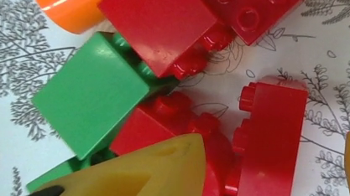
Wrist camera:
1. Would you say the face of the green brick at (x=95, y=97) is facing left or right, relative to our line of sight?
left
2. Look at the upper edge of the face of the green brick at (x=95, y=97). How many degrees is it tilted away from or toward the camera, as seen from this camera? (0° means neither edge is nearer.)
toward by 8 degrees
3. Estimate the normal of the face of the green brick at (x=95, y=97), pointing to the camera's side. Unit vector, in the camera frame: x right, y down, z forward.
[-0.34, 0.14, -0.93]
